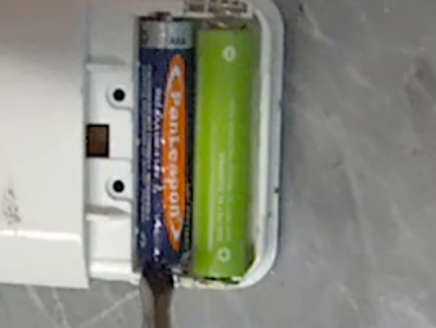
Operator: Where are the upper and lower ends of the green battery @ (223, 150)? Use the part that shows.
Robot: (227, 18) and (220, 282)
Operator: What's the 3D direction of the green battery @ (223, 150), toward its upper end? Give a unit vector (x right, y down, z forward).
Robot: x=0.03, y=-1.00, z=-0.07
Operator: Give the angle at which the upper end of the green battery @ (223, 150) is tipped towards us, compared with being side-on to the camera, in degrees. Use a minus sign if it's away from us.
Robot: 3
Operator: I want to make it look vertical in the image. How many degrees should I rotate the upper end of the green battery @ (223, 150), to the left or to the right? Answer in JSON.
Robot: {"turn": "left", "degrees": 1}
